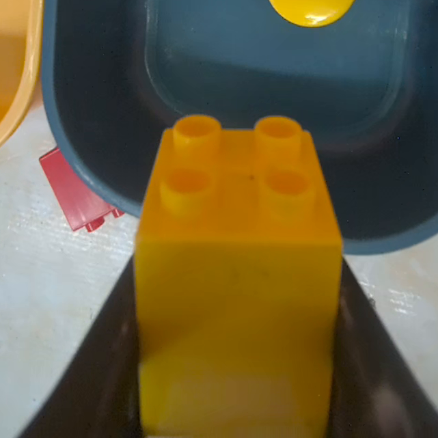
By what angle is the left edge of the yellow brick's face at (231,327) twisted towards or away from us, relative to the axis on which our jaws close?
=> 0 deg
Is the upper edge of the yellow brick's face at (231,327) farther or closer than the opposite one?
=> closer
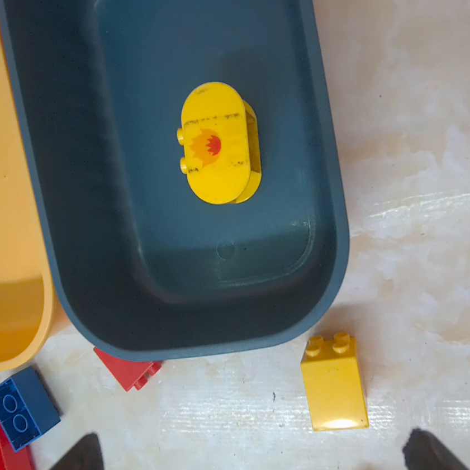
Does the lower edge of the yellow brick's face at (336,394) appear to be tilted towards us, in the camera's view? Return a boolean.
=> false
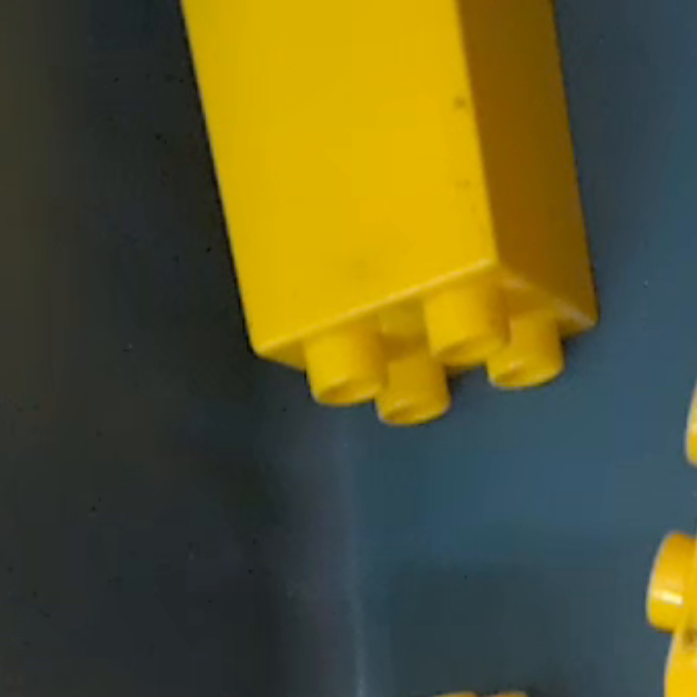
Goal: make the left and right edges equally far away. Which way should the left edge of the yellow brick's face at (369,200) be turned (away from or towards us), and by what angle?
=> turn it towards us by 27 deg
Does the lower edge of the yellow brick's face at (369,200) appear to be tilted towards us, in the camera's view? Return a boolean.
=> true
